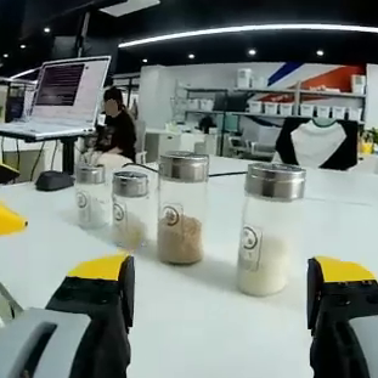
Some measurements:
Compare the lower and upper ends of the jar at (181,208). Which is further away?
Lower
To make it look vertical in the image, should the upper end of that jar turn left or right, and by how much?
Turn it 3 degrees left
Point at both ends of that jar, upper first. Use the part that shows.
(184,152) and (179,263)
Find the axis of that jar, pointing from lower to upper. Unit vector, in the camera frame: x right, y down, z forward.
(0.06, -0.98, -0.21)
